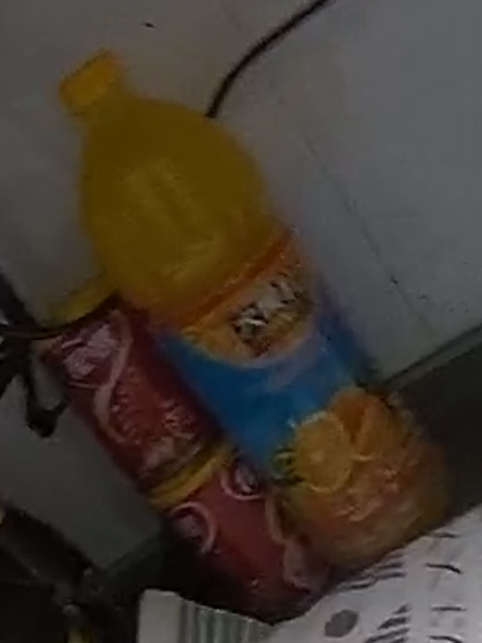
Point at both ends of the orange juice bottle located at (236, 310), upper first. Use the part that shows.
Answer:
(82, 64) and (409, 548)
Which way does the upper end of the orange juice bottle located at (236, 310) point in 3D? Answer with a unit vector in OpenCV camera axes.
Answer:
[-0.59, -0.79, -0.17]
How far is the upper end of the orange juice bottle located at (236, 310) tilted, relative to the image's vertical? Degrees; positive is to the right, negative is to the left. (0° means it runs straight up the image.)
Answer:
-34
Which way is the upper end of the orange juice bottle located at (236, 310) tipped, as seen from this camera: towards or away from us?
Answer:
towards
